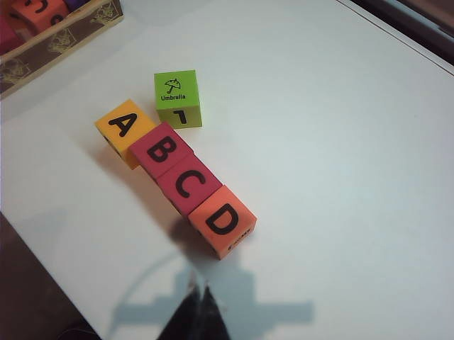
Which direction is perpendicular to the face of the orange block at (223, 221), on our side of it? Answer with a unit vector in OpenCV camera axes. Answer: [0.00, -0.38, -0.93]
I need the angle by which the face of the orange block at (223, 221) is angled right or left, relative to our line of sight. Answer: 1 deg left
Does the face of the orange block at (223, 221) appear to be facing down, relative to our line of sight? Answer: No
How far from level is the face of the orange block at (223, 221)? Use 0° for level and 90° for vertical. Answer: 0 deg
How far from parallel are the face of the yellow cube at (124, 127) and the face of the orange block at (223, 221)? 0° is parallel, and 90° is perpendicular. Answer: 0 deg
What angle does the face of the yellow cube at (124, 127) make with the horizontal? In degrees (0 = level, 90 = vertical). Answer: 0 deg
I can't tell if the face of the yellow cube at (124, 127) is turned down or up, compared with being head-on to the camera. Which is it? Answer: Up
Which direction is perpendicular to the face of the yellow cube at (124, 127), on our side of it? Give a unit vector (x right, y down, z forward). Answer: [0.00, -0.38, -0.92]
